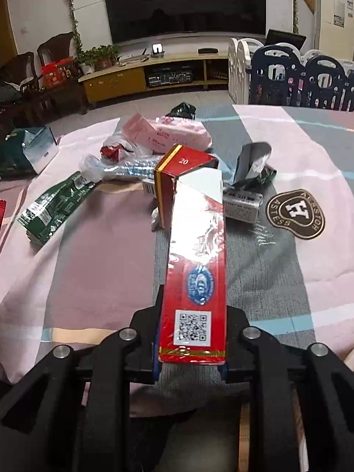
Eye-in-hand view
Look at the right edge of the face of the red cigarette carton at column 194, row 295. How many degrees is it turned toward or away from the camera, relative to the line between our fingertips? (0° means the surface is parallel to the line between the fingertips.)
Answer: away by 2°
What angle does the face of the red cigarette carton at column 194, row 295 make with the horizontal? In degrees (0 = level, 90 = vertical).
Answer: 10°
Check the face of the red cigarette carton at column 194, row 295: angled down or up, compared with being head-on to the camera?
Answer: up
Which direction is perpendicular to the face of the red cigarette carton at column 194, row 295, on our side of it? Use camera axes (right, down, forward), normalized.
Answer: (-0.02, -0.49, -0.87)
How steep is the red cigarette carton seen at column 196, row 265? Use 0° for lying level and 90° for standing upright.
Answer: 7°
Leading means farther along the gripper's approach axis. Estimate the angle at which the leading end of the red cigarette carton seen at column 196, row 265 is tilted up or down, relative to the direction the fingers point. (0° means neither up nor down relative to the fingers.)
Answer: up by 45°
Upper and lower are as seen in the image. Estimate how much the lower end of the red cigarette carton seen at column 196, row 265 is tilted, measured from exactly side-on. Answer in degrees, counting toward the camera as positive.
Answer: 28
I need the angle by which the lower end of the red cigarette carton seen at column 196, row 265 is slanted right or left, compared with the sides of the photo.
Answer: left by 2°
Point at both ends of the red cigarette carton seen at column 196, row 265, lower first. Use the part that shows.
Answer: column 193, row 363 and column 199, row 167
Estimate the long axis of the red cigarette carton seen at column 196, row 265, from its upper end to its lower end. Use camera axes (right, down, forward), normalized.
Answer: (-0.07, 0.86, -0.50)
